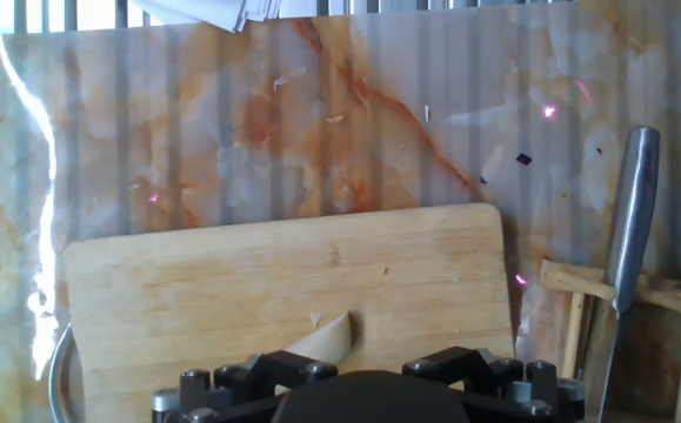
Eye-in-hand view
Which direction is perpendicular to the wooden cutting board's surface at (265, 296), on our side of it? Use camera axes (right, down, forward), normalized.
(-0.06, 0.00, -1.00)
